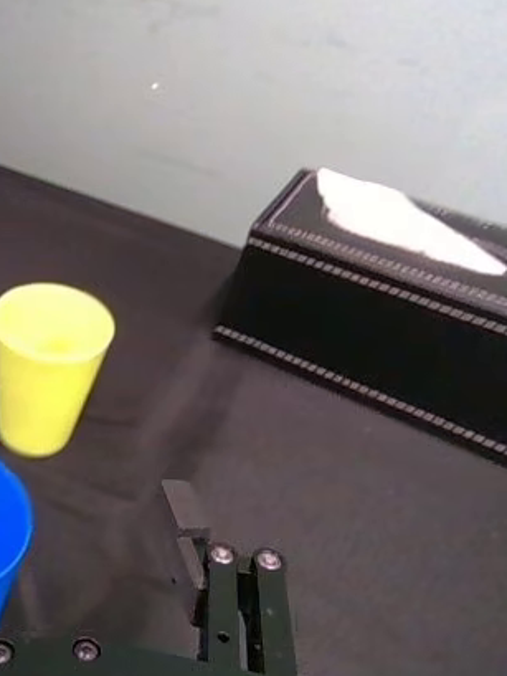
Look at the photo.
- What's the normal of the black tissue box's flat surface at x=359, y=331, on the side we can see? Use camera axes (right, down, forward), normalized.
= [-0.30, 0.49, -0.82]
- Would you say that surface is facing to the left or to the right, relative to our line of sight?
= Left
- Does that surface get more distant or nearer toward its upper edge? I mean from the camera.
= Nearer
